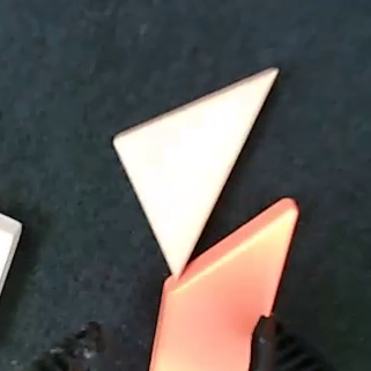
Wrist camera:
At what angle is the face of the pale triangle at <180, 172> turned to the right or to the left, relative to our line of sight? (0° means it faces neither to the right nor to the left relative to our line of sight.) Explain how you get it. Normal (right, down, forward): [0.02, 0.26, -0.96]
Result: 1° to the right
